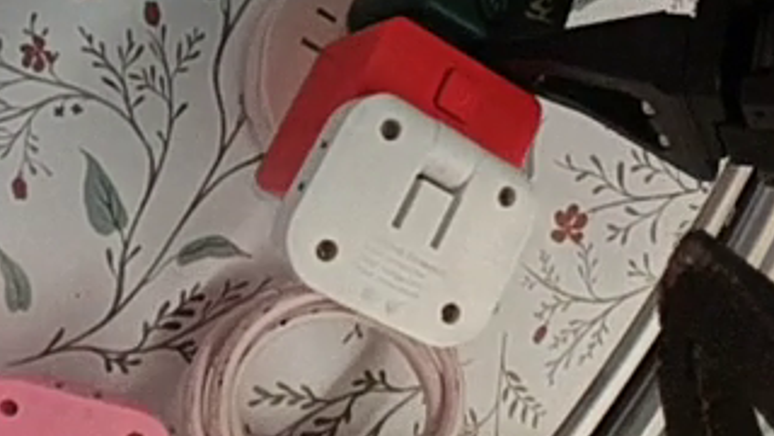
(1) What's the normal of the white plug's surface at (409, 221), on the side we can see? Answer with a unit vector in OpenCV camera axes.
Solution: (0.36, 0.07, -0.93)
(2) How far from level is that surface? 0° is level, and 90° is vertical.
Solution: 1°
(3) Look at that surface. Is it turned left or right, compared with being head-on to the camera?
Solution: right
